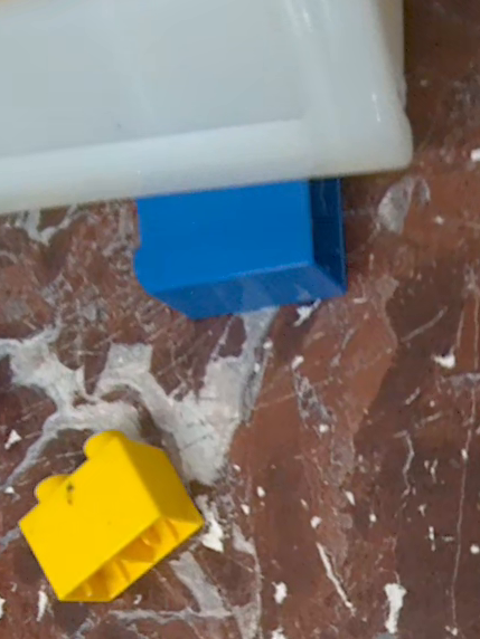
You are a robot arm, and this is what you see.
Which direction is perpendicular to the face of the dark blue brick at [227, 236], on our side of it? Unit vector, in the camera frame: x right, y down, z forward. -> x=-0.53, y=-0.25, z=-0.81
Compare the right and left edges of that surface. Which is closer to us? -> right
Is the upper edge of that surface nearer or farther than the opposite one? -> farther
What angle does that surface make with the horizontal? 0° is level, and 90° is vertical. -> 2°
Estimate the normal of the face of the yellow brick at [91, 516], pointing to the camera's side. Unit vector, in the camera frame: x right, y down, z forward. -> x=-0.53, y=-0.27, z=-0.81
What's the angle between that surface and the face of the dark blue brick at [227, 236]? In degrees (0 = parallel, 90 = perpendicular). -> 1°
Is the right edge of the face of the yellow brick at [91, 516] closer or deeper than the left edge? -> closer
